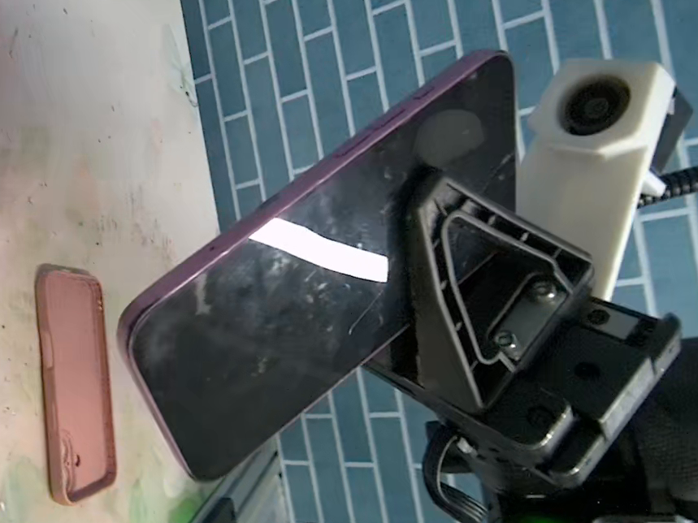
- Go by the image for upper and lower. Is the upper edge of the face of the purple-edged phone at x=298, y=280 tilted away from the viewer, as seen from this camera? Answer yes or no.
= No
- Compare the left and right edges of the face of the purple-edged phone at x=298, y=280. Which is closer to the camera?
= The left edge
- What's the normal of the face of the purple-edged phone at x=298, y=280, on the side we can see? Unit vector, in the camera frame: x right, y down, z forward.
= (0.69, 0.29, -0.67)
